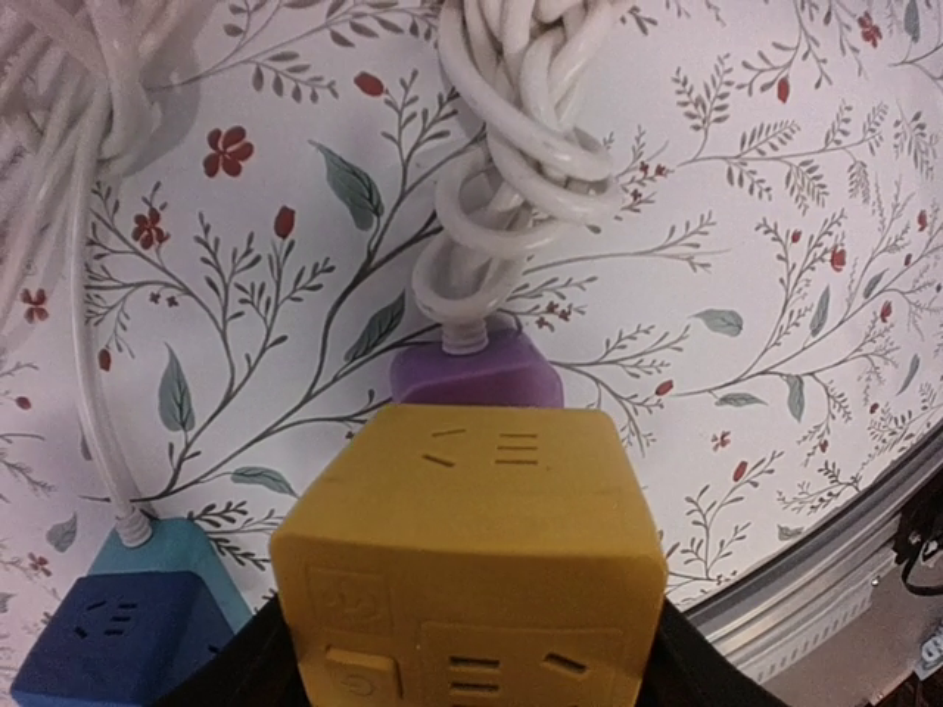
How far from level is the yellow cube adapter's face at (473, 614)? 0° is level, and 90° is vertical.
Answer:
17 deg
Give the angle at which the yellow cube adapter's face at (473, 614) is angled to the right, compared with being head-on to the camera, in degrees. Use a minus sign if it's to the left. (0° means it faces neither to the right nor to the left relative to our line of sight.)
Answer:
-7
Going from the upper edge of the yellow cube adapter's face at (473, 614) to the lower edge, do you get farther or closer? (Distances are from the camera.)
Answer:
Farther
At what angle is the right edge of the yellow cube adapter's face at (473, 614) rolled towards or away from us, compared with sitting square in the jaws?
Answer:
6 deg towards us
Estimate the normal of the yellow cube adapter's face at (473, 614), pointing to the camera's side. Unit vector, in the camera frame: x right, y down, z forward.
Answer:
(-0.09, 0.19, -0.98)
